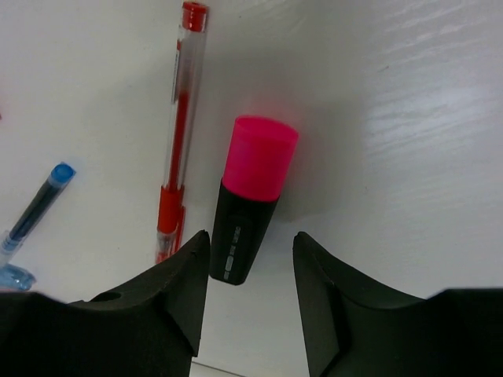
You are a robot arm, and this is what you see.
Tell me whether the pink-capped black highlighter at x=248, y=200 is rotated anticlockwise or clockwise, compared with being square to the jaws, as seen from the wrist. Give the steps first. Ends: upper x=270, y=119; lower x=227, y=282
Axis, lower to upper (right, down, forward): x=0.20, y=-0.79, z=-0.58
Fingers: x=0.00, y=-0.75, z=0.67
Result: Clockwise
